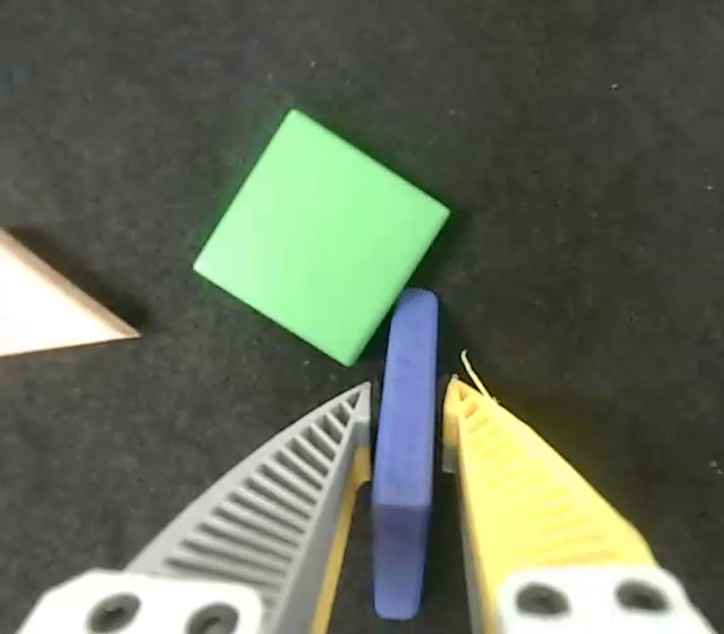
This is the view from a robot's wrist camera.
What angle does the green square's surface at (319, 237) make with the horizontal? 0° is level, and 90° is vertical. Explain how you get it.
Normal (right, down, forward): x=-0.05, y=0.06, z=-1.00
Up: x=-0.10, y=0.08, z=-0.99
Result: 3°
